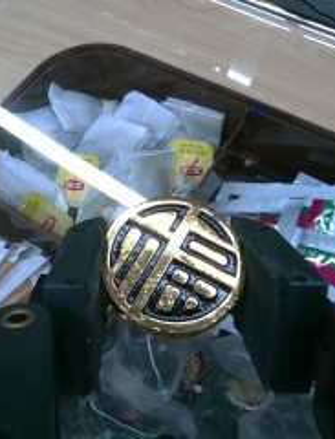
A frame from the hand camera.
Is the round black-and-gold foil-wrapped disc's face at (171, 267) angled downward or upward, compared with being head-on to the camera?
up
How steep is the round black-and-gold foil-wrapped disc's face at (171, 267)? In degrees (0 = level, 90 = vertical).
4°
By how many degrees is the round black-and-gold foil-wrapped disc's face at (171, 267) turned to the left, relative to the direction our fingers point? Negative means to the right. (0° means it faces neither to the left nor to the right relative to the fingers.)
4
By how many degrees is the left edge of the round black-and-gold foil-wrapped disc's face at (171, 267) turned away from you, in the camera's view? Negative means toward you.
-2
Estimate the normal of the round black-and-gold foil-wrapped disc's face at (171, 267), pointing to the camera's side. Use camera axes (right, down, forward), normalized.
x=0.02, y=-0.39, z=-0.92
